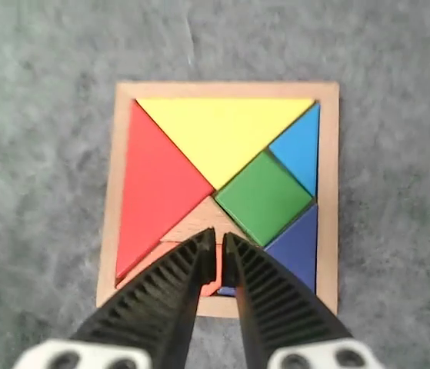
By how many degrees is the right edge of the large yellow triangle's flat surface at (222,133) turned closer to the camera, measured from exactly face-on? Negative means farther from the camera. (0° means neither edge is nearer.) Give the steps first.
Normal (right, down, forward): x=-0.26, y=-0.13, z=-0.96
Result: 14

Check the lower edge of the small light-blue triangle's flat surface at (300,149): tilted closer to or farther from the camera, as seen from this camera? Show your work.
Normal (right, down, forward): x=-0.22, y=-0.10, z=-0.97
Result: closer

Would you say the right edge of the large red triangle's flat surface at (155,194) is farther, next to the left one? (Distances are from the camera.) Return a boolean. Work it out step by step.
Normal (right, down, forward): x=-0.25, y=-0.10, z=-0.96
Result: false

